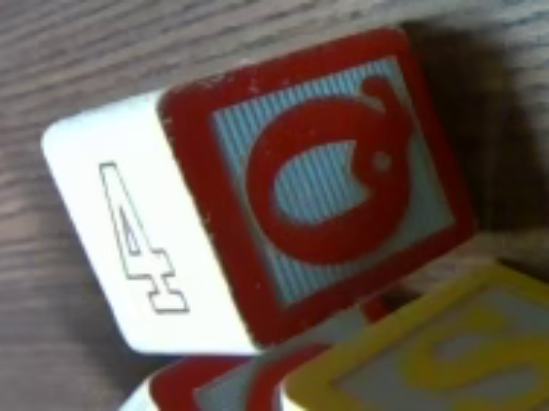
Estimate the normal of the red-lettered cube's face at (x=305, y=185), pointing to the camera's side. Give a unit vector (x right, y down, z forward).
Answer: (0.44, -0.04, -0.90)
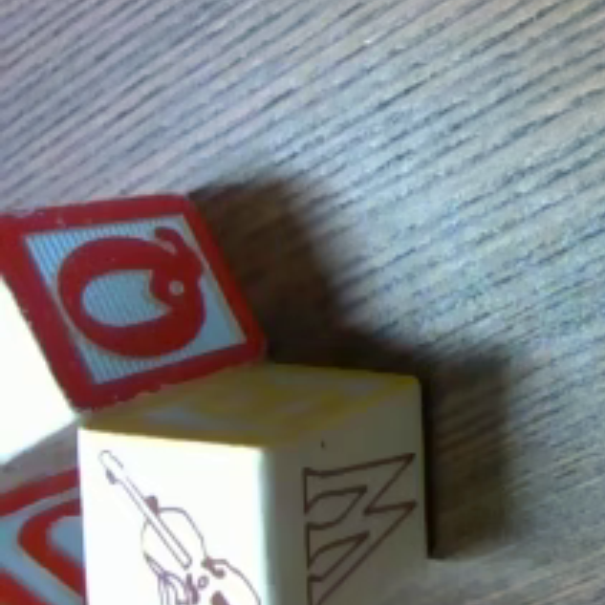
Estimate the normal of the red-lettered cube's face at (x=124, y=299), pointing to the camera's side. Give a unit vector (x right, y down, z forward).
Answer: (0.60, -0.40, -0.69)
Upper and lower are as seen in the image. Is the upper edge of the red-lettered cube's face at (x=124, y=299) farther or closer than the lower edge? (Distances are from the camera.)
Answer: Farther.
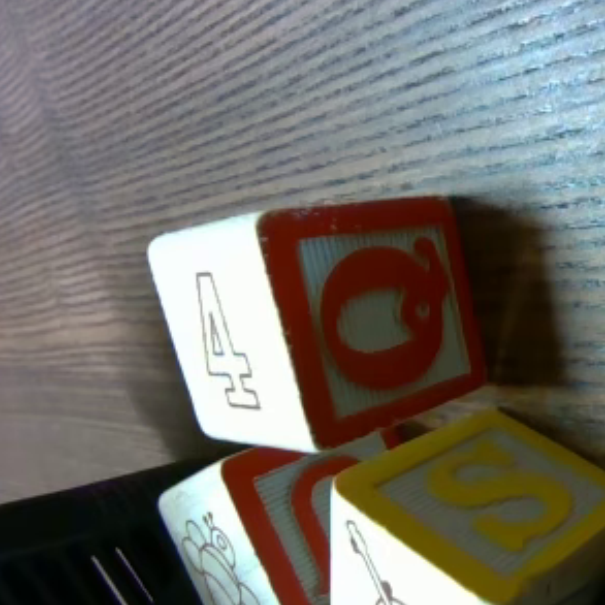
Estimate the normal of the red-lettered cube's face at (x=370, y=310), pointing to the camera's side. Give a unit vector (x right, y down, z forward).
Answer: (0.49, -0.05, -0.87)
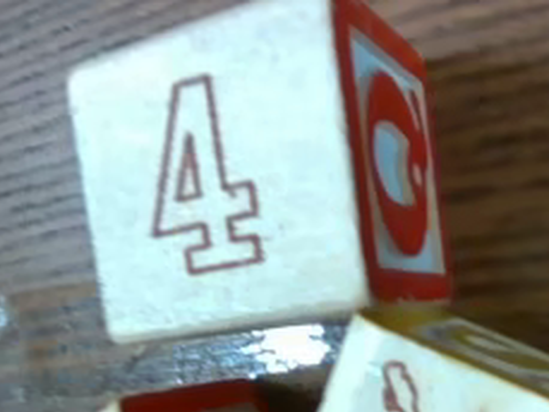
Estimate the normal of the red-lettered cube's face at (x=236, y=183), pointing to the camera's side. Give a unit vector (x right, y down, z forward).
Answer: (-0.46, -0.08, -0.88)
